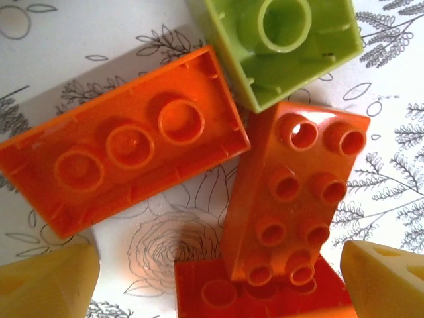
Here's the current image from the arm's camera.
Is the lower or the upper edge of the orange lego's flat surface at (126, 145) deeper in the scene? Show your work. Normal (right, down, forward): x=0.22, y=0.40, z=-0.89
Result: The lower edge
